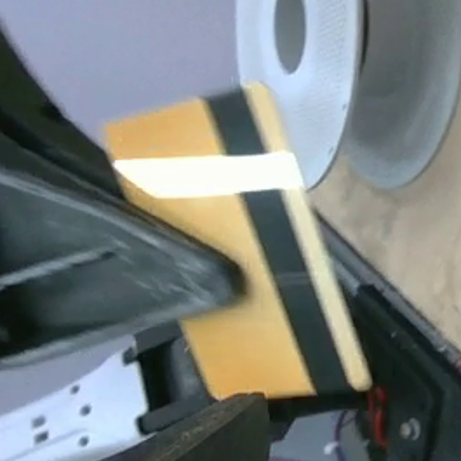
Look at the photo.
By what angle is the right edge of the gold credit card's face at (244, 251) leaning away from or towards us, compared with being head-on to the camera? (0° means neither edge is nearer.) Towards us by 25°.
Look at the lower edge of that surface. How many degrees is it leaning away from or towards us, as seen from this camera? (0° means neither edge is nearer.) Away from us by 17°.
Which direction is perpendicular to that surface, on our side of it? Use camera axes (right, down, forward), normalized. (-0.42, 0.24, -0.87)
